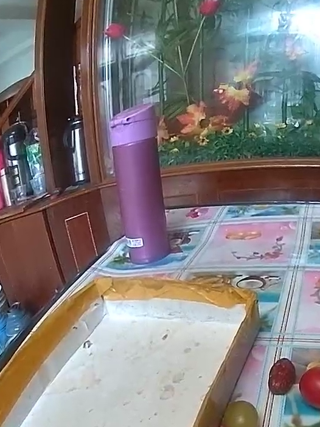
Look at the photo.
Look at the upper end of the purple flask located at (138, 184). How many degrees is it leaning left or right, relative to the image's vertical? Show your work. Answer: Ends: upper (132, 107); lower (150, 263)
Result: 7 degrees left
